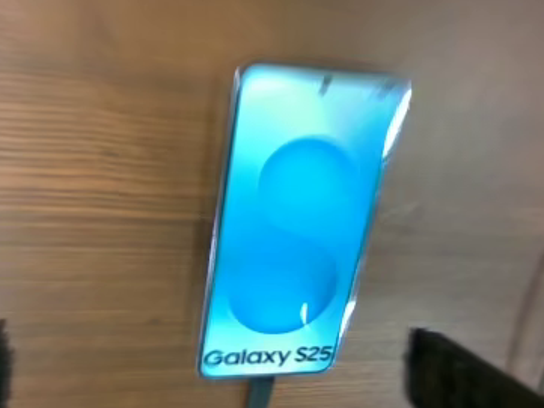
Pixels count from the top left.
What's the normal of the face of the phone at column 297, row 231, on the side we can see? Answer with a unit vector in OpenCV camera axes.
(0.29, 0.45, -0.85)

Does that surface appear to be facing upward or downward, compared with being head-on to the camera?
down

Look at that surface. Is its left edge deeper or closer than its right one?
closer

